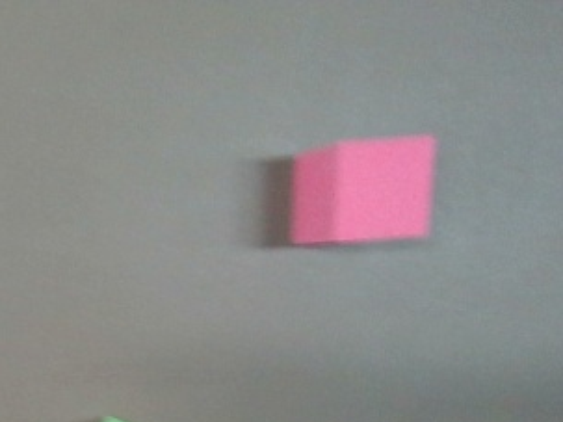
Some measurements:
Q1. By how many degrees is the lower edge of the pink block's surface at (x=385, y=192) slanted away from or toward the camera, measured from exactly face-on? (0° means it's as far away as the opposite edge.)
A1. 2 degrees toward the camera.

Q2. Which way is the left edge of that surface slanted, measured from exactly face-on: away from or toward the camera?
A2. Toward the camera.

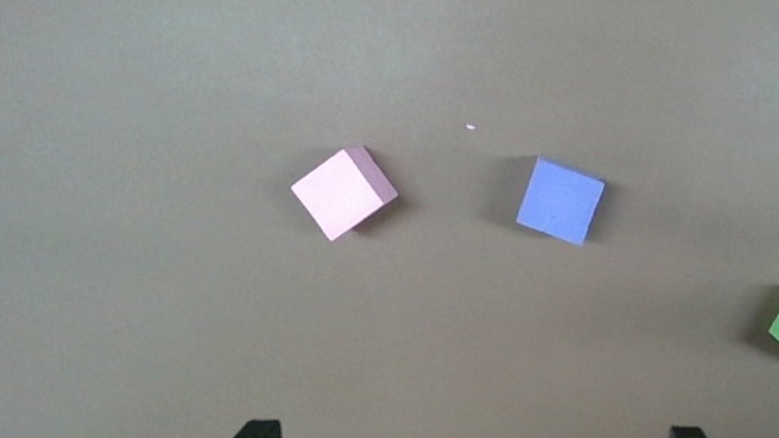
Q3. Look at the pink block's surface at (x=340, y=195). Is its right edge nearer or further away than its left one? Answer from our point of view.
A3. Nearer.

